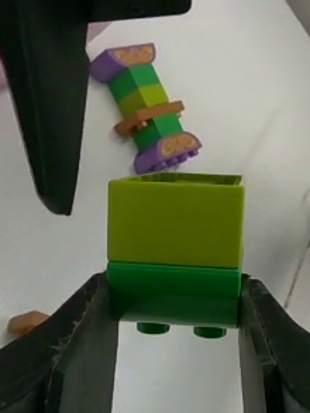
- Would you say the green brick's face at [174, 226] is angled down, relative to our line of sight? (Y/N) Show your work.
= Normal (right, down, forward): x=-0.21, y=0.15, z=-0.97
Result: Y
